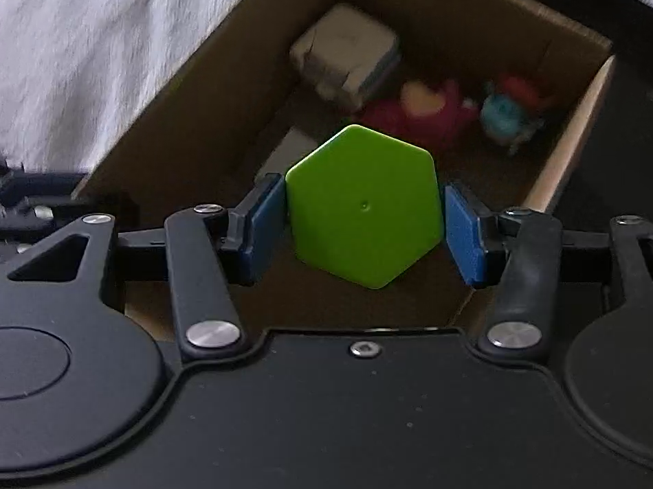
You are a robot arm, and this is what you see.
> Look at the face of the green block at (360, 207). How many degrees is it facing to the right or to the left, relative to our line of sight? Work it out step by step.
Normal (right, down, forward): (-0.09, 0.09, -0.99)
Result: 1° left
